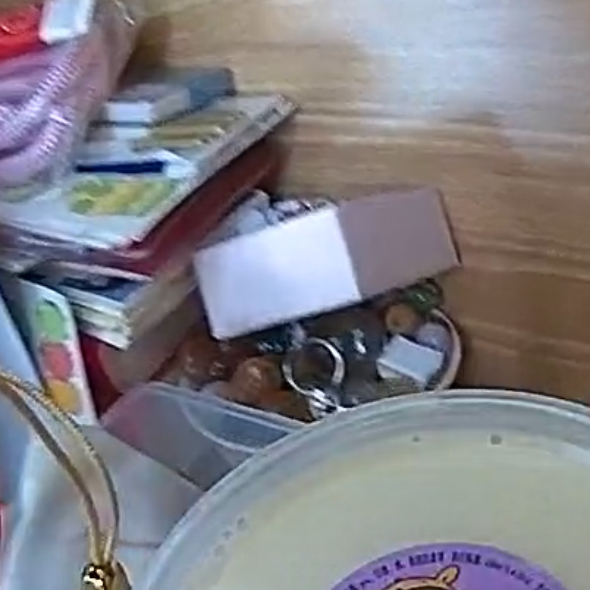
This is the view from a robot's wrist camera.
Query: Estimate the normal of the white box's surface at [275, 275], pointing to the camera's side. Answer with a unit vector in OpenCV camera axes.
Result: [-0.60, 0.24, -0.76]
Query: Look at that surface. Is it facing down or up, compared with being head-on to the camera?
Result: down
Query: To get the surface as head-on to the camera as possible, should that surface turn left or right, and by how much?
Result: turn it right by 39°
